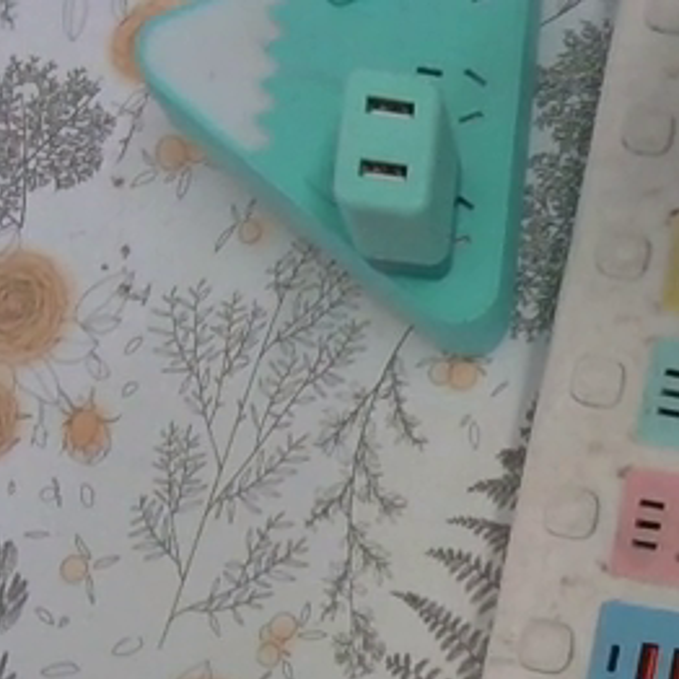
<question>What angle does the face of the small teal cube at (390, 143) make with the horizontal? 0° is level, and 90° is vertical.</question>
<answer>10°</answer>
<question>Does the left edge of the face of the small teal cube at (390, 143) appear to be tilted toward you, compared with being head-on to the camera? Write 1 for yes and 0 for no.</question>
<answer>0</answer>
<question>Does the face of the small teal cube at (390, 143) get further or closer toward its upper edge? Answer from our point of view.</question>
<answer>further</answer>
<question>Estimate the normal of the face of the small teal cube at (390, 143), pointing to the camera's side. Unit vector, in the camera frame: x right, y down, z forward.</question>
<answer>x=-0.24, y=-0.33, z=-0.91</answer>
